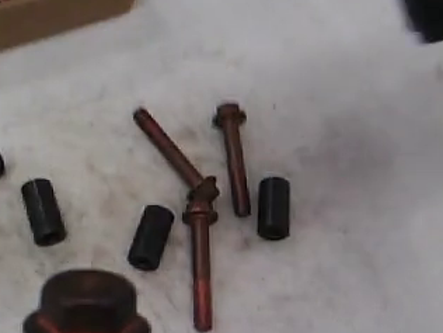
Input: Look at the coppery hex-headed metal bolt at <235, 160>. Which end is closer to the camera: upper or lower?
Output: the lower end
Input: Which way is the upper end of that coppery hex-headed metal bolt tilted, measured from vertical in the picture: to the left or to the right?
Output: to the left
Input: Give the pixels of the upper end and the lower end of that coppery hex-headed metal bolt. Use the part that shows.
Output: <226, 103> and <243, 216>
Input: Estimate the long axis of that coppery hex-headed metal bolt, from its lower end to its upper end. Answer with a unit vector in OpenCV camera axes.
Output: x=-0.12, y=-0.85, z=0.51
